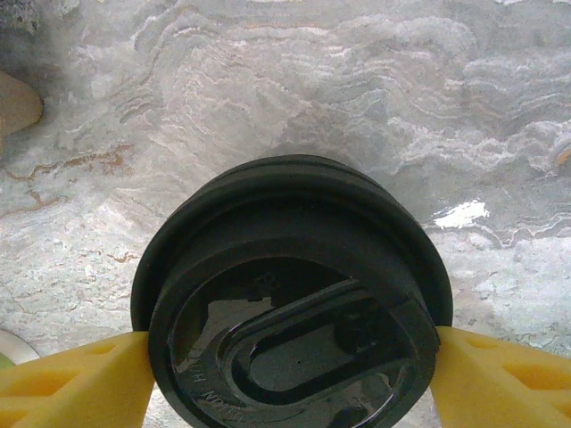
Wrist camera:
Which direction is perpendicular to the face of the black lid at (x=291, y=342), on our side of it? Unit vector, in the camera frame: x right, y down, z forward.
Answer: [-0.06, 0.40, -0.91]
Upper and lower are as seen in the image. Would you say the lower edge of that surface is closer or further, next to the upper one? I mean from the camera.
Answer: Further.
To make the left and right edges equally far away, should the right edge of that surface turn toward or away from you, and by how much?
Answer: Turn it away from me by 4 degrees.
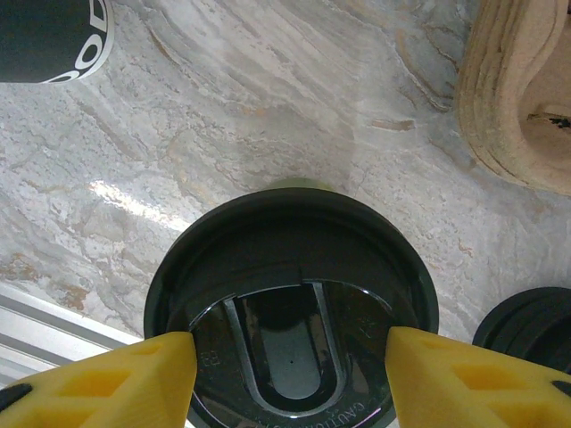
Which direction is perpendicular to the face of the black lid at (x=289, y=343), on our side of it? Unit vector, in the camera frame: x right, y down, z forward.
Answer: [0.03, 0.29, -0.96]
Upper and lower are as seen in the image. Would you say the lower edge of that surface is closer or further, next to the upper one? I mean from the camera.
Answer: Further.
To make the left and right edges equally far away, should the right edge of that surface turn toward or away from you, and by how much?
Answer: Turn it toward me by 3 degrees.
